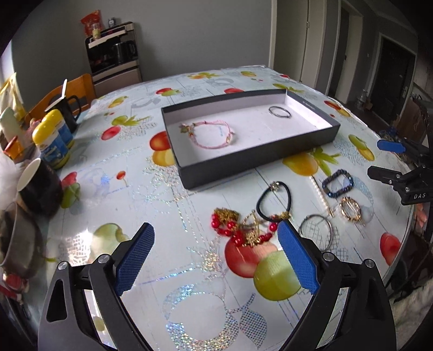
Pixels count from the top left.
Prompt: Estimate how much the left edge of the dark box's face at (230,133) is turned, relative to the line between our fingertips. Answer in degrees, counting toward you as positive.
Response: -2

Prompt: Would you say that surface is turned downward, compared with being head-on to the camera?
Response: No.

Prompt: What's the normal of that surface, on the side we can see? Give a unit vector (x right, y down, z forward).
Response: (-0.03, -0.64, -0.76)

